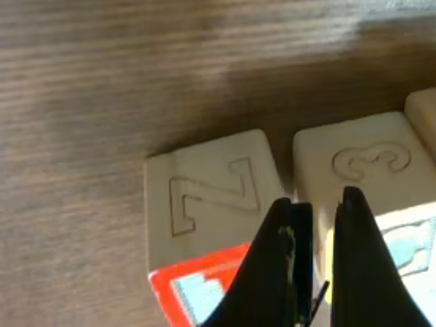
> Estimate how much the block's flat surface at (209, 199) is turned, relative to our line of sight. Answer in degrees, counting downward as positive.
-33
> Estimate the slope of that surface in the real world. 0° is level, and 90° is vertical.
83 degrees
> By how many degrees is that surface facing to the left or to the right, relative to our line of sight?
14 degrees left
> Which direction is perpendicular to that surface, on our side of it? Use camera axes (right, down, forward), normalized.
[-0.19, -0.59, -0.79]
